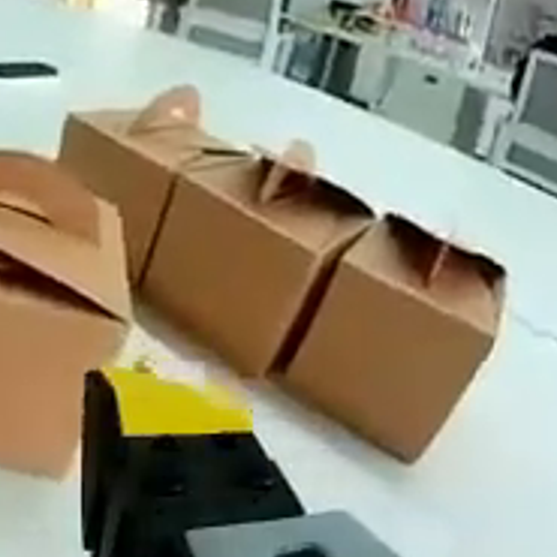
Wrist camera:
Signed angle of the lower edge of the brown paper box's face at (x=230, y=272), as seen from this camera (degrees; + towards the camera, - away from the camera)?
-14
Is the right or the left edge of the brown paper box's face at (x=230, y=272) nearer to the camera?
the right edge
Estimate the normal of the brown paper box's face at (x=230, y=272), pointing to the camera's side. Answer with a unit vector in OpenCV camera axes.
x=-0.44, y=0.23, z=-0.87
